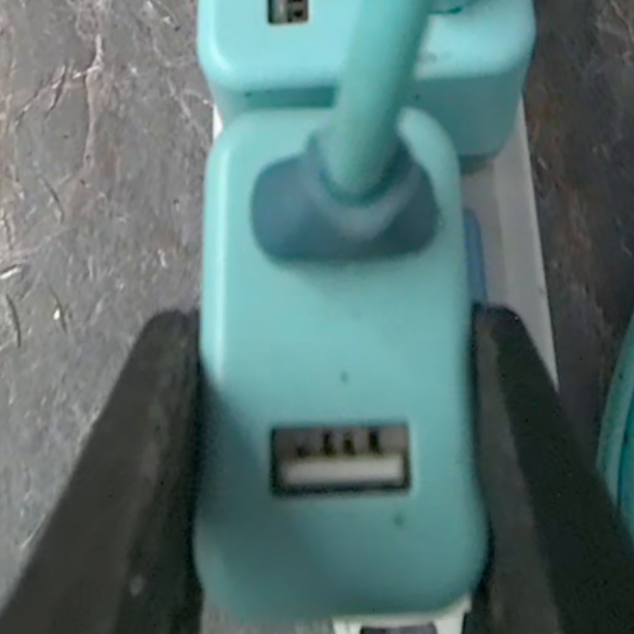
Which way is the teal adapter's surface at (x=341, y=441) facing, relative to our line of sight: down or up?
Down

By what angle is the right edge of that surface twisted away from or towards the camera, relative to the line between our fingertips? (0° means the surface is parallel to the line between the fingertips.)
1 degree towards

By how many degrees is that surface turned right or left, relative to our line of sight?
1 degree left

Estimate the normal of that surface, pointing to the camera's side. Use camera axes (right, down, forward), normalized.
x=-0.04, y=0.11, z=-0.99

